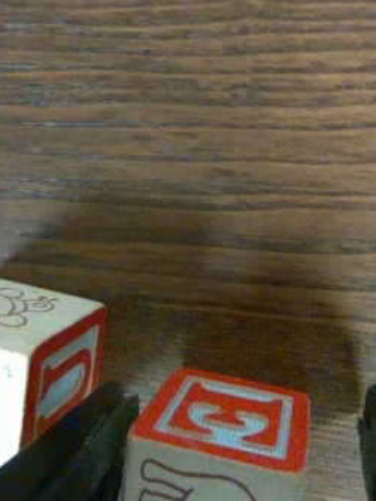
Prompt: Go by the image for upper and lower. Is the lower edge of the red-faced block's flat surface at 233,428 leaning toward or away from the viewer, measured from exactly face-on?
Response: Toward.

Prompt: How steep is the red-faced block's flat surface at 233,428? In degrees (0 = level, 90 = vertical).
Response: 88 deg.

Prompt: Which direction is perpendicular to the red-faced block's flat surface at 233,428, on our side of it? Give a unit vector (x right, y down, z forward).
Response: x=0.15, y=-0.98, z=-0.15

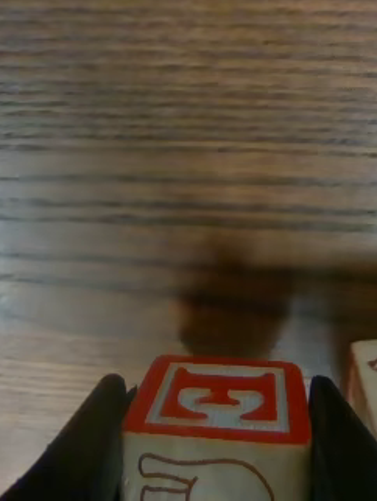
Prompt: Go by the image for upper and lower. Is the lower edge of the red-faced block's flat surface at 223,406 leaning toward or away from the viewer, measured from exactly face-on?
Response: Toward.

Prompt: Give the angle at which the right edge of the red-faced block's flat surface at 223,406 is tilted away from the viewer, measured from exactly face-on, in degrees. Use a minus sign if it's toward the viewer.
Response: 4

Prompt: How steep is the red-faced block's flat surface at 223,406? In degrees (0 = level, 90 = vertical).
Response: 78 deg.

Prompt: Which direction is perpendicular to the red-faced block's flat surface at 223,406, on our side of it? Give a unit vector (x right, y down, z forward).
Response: x=0.02, y=-0.93, z=-0.37

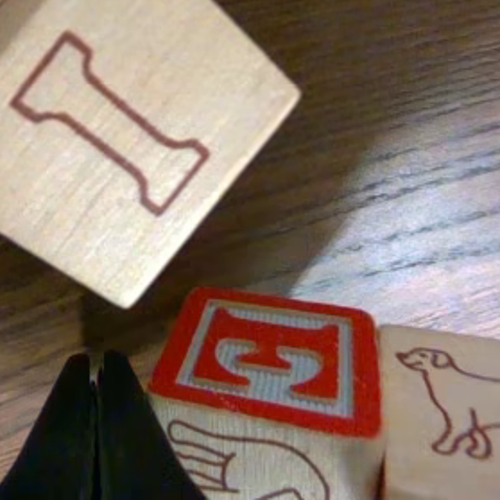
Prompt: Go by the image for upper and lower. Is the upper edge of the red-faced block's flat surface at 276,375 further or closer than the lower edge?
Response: Further.

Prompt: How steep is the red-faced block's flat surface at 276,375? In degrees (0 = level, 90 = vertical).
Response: 81 deg.

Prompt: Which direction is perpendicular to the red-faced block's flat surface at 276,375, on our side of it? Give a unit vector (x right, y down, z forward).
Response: x=0.08, y=-0.81, z=-0.58

